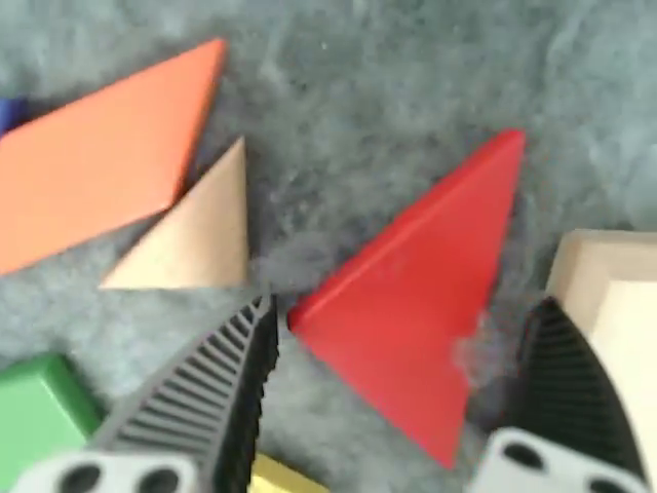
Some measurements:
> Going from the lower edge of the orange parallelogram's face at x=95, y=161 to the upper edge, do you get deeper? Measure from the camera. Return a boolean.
false
